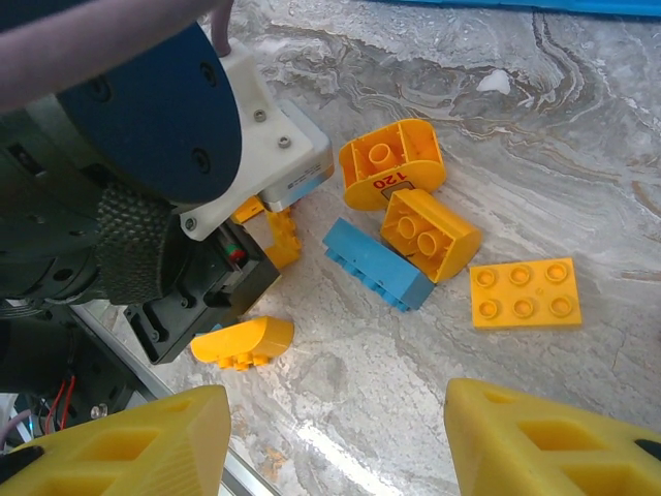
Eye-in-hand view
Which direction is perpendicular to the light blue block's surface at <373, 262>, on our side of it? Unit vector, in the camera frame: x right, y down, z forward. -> [-0.48, -0.31, -0.82]
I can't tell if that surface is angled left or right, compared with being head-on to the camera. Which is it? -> Left.
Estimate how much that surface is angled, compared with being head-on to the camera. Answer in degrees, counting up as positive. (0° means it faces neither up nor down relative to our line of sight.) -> 17
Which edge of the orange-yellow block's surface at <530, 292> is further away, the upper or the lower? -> Upper.
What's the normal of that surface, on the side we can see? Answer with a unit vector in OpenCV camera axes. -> [-0.47, -0.35, -0.81]
